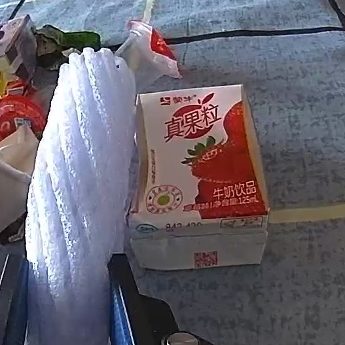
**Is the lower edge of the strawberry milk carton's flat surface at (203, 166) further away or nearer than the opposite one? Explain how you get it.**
Normal (right, down, forward): x=-0.21, y=-0.61, z=-0.76
Result: Nearer.

